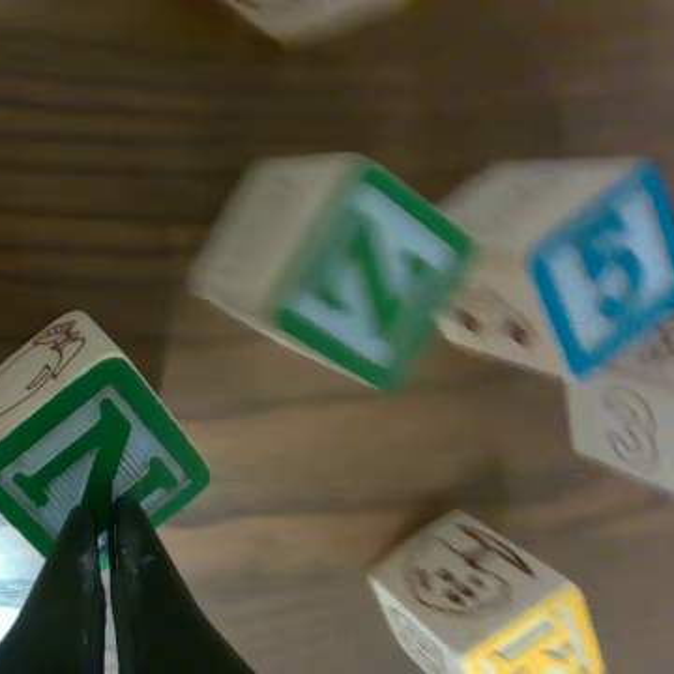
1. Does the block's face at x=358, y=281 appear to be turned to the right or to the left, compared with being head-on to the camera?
To the right.
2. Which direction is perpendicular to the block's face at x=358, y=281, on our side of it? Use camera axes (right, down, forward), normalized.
[0.55, 0.23, -0.80]
